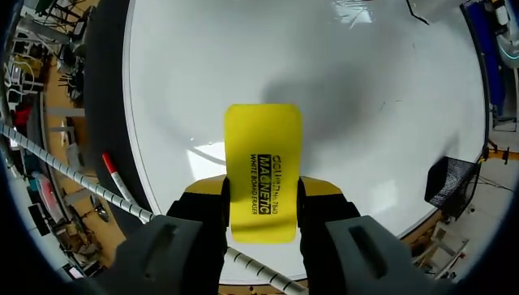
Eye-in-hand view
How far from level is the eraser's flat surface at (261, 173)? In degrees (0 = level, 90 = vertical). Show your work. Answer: Normal (right, down, forward): [-0.06, 0.18, -0.98]
Up: [-0.05, 0.21, -0.98]
Result: 2 deg
